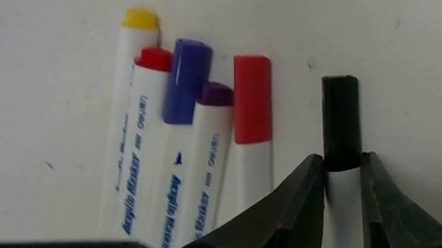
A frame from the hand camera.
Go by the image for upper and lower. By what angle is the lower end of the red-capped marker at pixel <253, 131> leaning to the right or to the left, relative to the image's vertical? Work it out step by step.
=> Ends: lower <254, 209>; upper <253, 55>
Result: 0°
